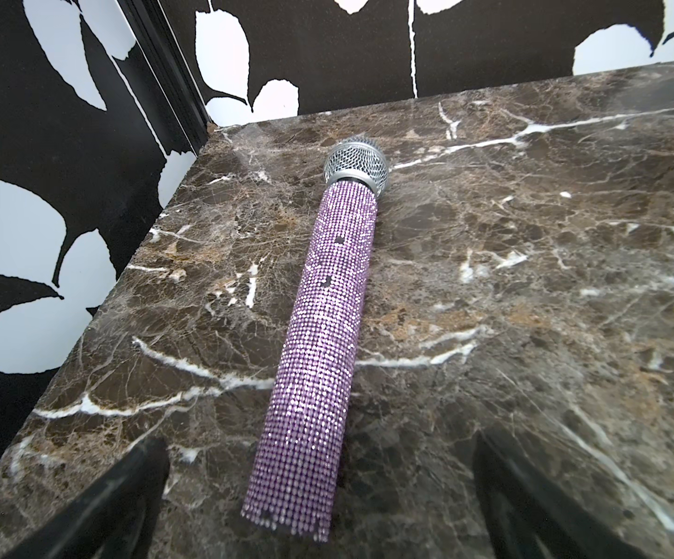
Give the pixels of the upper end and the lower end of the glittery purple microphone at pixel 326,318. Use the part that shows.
363,136 and 284,531
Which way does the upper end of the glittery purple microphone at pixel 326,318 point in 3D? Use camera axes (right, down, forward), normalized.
[0.17, -0.81, 0.56]
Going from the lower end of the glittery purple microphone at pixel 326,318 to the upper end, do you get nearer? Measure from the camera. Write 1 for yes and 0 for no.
0
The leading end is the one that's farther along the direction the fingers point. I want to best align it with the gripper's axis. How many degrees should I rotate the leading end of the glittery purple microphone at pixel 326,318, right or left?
turn it left by 14 degrees
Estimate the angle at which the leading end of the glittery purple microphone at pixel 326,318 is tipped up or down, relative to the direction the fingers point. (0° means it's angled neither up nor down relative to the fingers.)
up by 28 degrees
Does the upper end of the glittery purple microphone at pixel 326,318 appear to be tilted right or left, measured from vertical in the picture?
right
